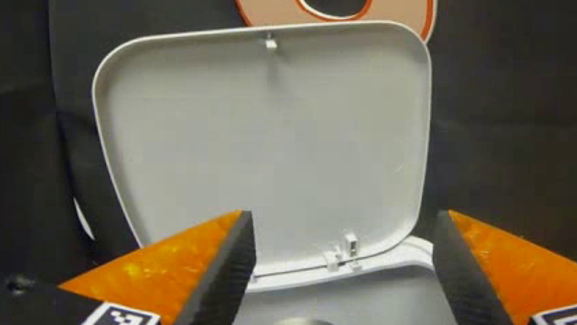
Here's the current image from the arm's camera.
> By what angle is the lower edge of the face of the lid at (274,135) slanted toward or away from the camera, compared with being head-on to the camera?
28° away.
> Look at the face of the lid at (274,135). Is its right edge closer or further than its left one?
Further.
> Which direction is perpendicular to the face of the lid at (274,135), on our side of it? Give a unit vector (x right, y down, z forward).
(0.30, 0.50, -0.81)
